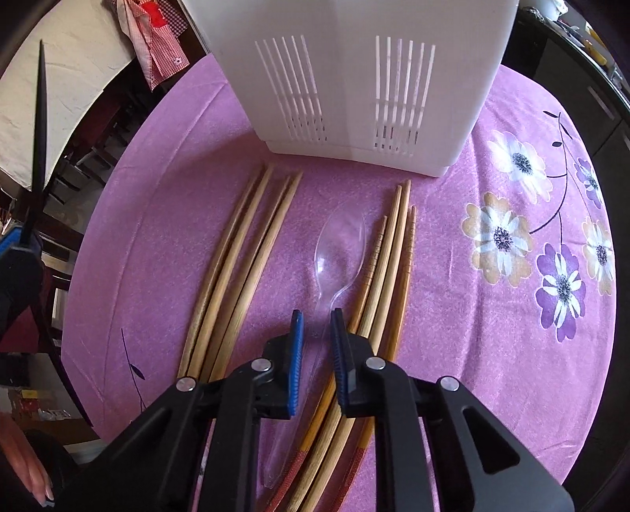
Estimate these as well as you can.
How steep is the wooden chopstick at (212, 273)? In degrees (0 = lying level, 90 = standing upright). 0°
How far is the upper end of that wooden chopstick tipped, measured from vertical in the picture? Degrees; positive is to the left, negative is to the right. -20
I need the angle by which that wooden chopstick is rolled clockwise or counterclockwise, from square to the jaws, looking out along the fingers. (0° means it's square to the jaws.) CW by 20°
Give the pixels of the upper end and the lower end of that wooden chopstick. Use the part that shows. (256, 172) and (180, 379)
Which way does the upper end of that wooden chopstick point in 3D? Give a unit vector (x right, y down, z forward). (0.31, -0.92, 0.24)
